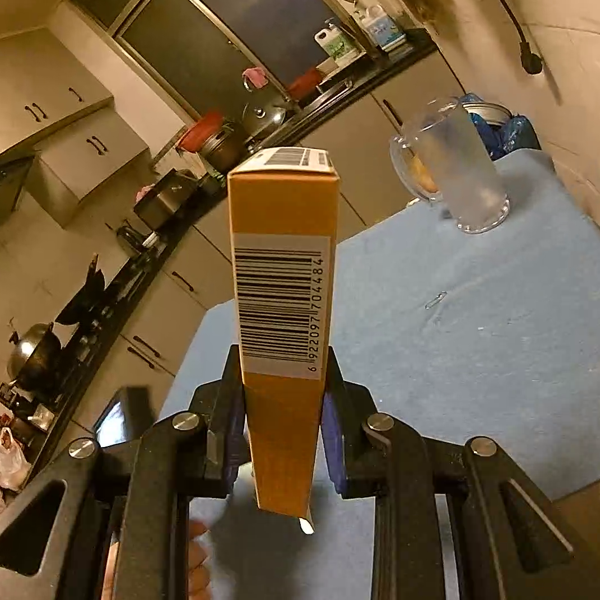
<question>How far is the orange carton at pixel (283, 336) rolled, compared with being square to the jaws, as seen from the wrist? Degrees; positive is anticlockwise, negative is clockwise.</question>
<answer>1</answer>
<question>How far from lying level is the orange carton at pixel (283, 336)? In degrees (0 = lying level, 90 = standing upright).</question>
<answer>51 deg</answer>
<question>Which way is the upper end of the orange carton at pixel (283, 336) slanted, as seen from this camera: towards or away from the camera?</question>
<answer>towards</answer>
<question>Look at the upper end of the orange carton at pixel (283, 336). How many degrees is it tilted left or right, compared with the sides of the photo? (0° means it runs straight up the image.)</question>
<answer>left by 1 deg</answer>
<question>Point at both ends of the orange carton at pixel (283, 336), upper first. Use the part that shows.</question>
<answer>(280, 147) and (284, 522)</answer>
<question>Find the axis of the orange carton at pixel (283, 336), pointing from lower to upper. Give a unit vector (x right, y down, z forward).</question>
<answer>[0.01, -0.86, -0.51]</answer>
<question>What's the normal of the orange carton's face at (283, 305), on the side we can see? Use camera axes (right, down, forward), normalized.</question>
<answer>[-0.07, 0.52, -0.85]</answer>
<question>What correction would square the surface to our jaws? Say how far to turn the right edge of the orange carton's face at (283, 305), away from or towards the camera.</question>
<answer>turn it away from the camera by 7 deg</answer>
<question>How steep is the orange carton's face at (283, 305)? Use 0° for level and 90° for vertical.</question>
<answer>82 deg</answer>
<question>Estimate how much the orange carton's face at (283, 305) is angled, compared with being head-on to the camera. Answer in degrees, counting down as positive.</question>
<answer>32</answer>
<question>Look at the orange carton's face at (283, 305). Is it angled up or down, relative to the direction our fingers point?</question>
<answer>down</answer>
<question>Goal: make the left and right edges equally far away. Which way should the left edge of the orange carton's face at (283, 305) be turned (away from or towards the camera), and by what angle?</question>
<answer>turn it towards the camera by 8 deg</answer>
